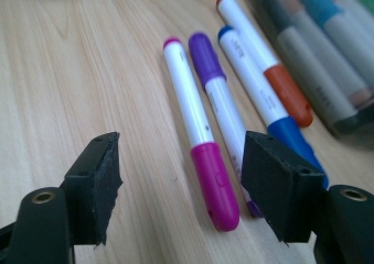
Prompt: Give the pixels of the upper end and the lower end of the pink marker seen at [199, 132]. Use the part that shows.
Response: [169, 38] and [229, 230]

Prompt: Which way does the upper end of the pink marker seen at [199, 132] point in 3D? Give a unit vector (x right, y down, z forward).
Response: x=-0.24, y=-0.87, z=0.44

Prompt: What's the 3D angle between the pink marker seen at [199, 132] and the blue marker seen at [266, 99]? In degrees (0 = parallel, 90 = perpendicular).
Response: 8°

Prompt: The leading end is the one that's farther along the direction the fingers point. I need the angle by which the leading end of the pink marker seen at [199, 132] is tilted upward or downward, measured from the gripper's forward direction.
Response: Upward by 44°

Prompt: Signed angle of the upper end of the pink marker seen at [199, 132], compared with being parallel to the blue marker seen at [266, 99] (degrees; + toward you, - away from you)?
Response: -3

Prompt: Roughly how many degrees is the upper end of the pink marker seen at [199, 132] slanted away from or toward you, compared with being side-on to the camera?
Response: Away from me by 29°

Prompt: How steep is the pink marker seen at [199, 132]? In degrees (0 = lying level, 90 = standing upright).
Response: 2°

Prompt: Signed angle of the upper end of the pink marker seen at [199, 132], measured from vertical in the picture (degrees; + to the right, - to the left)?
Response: -17

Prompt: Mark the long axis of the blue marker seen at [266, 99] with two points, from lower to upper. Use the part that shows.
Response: [315, 174] and [220, 30]

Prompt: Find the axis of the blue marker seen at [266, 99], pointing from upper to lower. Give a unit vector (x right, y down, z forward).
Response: x=0.37, y=0.84, z=-0.40

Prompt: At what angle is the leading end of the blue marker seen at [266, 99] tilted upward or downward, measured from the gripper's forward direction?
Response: Upward by 44°

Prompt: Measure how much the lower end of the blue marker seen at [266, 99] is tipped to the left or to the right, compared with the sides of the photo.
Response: To the right by 33°

